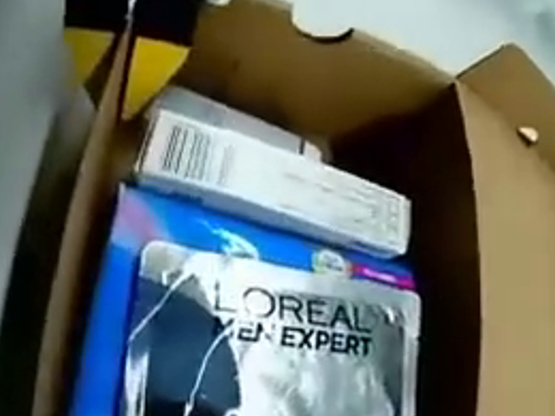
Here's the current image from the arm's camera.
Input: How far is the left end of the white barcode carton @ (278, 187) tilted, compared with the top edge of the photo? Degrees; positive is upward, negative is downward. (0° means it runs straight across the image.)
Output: 18
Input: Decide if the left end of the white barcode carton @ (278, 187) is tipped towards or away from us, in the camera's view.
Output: Towards us.
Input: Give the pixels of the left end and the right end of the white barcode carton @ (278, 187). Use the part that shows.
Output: (143, 146) and (411, 235)
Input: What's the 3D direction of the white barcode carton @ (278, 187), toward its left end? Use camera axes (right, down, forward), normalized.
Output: [-0.91, -0.29, -0.31]
